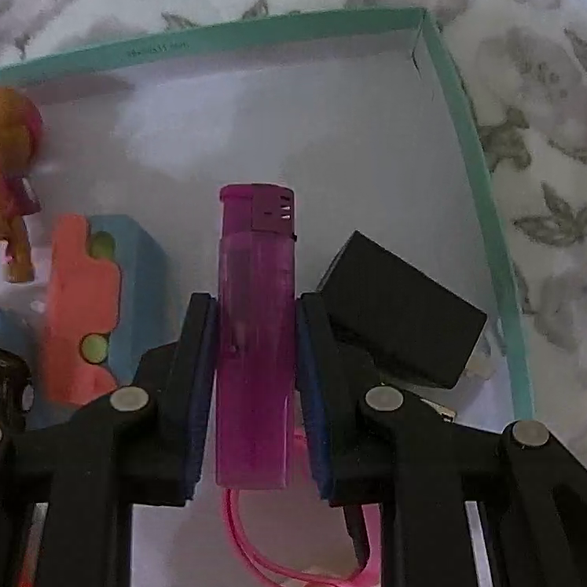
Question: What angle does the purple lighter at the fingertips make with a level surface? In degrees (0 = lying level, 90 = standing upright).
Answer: 0 deg

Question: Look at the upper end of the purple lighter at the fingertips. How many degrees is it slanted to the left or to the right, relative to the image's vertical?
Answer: Right by 2 deg

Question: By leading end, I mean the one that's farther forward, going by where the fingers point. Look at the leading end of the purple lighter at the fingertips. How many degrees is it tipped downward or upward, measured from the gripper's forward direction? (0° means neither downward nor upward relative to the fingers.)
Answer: Up by 54 deg

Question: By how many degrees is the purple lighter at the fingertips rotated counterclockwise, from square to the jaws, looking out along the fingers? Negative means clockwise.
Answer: -2

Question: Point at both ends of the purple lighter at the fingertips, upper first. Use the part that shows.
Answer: (259, 183) and (249, 491)

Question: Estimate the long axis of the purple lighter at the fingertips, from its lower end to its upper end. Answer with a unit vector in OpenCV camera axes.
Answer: [0.01, -0.99, 0.15]

